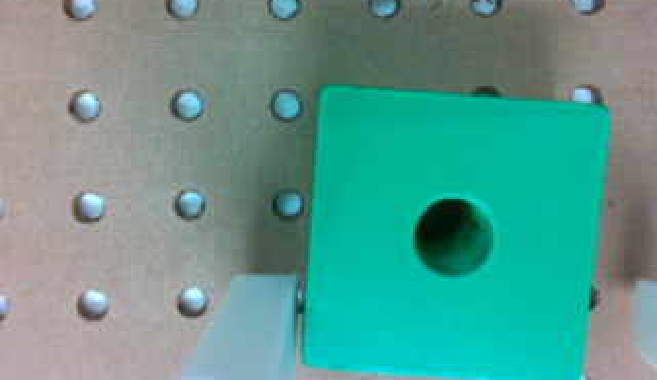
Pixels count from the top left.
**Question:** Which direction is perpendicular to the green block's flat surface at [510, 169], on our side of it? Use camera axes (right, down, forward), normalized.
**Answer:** (0.01, 0.17, -0.99)

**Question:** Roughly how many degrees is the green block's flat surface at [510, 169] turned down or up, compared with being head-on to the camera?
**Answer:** Down by 8 degrees

